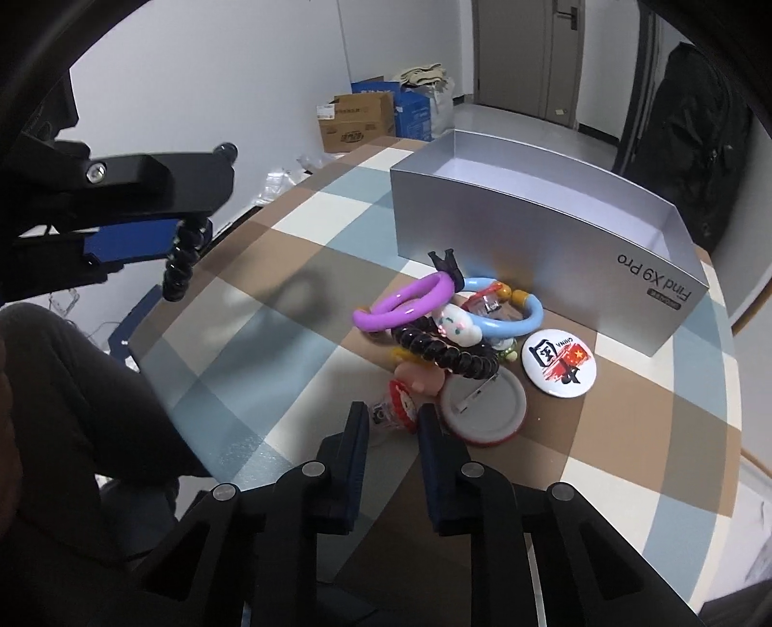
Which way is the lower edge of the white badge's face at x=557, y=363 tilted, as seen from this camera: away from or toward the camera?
Toward
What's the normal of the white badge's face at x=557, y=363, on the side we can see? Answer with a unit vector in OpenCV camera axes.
(-0.13, -0.69, -0.71)
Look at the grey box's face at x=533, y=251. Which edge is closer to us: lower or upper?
Upper
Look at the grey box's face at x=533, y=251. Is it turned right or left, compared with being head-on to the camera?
Left
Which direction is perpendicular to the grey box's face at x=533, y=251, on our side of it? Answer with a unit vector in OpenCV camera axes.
(-0.52, 0.69, -0.50)
